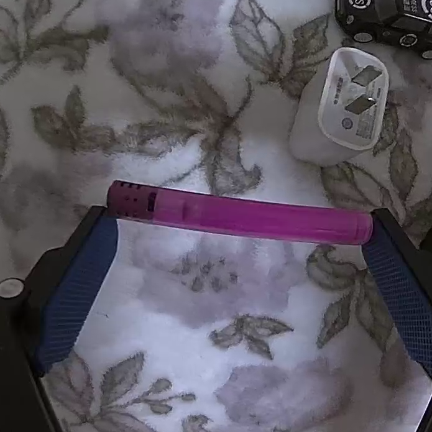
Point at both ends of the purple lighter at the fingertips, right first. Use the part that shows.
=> (x=372, y=231) and (x=107, y=197)
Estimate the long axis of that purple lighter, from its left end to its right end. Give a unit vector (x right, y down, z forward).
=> x=0.99, y=0.14, z=0.02
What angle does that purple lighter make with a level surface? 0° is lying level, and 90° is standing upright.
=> 2 degrees.
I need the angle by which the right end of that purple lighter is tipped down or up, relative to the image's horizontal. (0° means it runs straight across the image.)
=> 7 degrees down.
